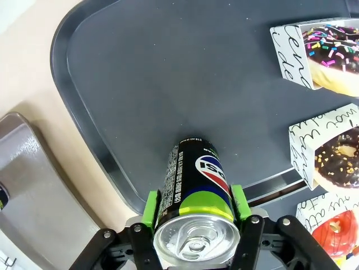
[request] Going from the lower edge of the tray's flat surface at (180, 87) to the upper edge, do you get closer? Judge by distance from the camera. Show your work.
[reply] Normal (right, down, forward): (0.00, 0.42, -0.91)
Result: yes
